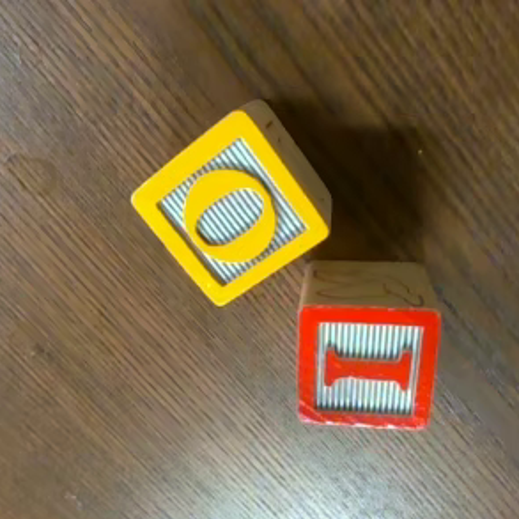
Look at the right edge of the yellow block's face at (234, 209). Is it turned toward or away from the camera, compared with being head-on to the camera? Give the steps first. Normal (right, down, forward): (-0.12, 0.30, -0.95)
Result: toward
